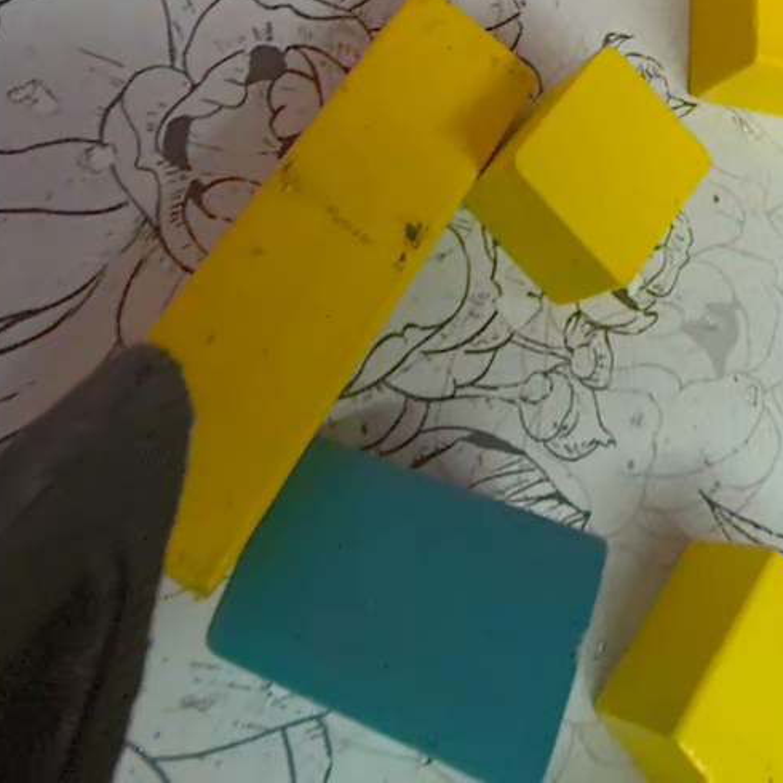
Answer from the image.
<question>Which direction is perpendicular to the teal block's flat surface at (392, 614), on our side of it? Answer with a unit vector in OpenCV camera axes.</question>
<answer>x=-0.42, y=-0.31, z=-0.85</answer>
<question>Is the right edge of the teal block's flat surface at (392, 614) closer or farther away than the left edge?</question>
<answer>Closer</answer>
